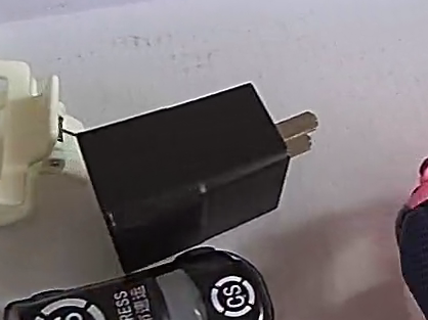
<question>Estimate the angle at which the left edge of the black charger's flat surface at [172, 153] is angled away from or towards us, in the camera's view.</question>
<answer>Towards by 1°.</answer>
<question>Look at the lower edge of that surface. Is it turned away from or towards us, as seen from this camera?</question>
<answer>Towards.</answer>
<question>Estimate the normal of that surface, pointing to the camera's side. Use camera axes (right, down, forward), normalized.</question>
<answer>[0.06, -0.42, -0.91]</answer>
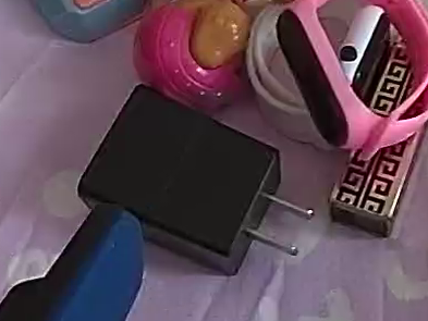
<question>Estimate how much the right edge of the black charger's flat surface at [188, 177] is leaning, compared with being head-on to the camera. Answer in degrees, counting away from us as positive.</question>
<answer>-7</answer>
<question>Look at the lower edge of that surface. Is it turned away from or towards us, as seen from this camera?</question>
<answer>Towards.</answer>
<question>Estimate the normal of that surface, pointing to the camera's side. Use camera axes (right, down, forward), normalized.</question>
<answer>[-0.08, -0.37, -0.93]</answer>
